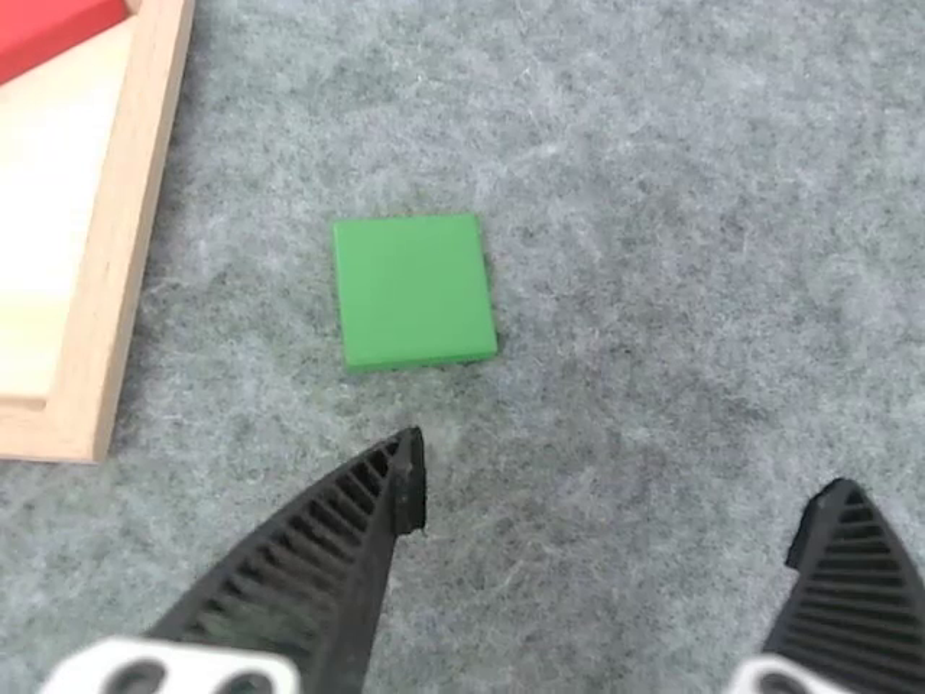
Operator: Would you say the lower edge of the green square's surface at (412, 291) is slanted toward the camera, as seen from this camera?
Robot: yes
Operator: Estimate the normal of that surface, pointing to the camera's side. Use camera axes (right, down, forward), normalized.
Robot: [0.17, -0.23, -0.96]
